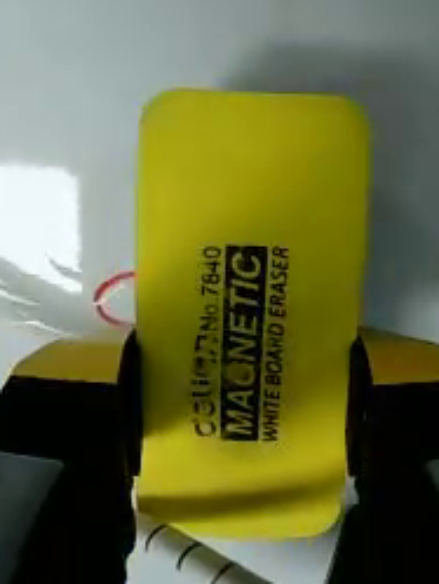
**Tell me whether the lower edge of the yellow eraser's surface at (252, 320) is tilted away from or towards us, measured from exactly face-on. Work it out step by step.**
Normal (right, down, forward): [-0.04, 0.24, -0.97]
Result: away from us

